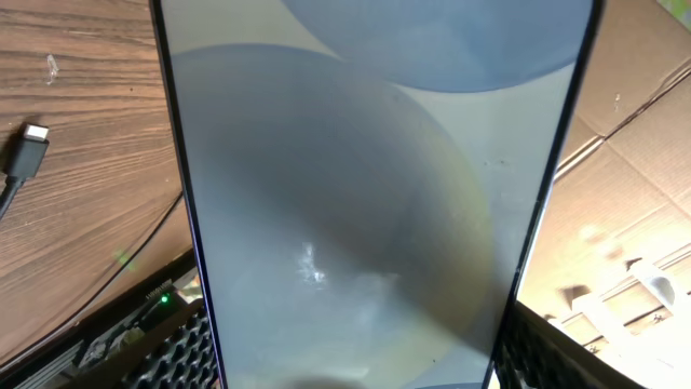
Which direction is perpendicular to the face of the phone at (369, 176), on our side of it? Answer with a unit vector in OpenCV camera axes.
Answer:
x=-0.03, y=0.39, z=-0.92
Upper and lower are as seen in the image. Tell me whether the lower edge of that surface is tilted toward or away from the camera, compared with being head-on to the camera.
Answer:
Away
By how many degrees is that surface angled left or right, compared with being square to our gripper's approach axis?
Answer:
Left by 1°
